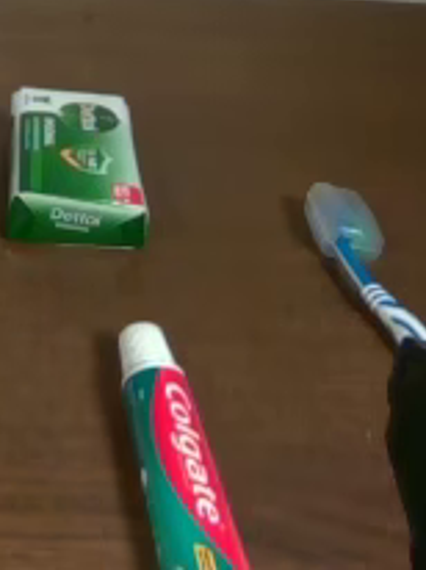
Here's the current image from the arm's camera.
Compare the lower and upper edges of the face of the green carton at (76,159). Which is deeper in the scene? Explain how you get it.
Normal (right, down, forward): (0.22, -0.71, -0.67)
Result: upper

